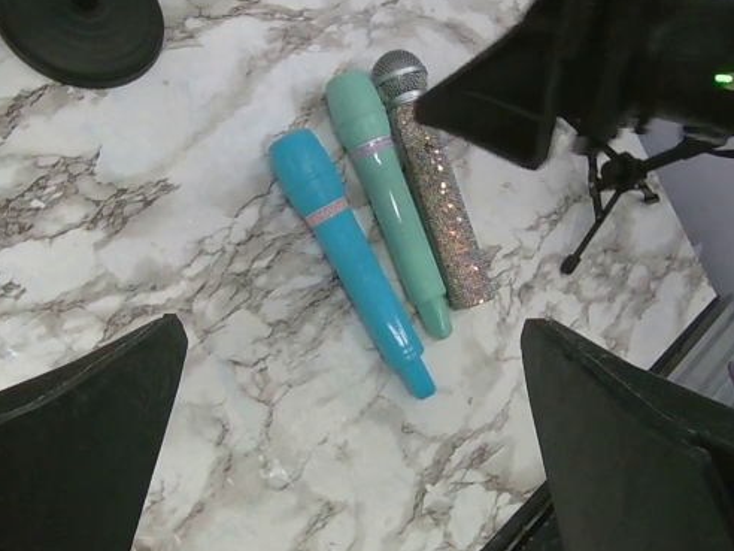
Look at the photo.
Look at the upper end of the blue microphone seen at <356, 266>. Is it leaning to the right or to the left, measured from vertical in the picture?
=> Left.
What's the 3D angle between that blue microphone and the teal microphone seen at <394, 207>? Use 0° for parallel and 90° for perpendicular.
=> 8 degrees.
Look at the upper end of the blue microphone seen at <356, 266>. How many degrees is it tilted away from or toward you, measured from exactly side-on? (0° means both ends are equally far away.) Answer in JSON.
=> {"direction": "toward", "degrees": 8}
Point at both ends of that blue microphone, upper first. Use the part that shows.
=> <284, 135> and <428, 396>
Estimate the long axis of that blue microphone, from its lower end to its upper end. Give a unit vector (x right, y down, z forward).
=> (-0.48, -0.87, -0.16)
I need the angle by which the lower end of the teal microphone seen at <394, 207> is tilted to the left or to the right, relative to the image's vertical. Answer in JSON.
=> {"direction": "right", "degrees": 22}
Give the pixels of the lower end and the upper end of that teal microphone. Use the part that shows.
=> <446, 337> and <341, 73>
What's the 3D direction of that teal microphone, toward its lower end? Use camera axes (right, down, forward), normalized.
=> (0.37, 0.92, 0.08)
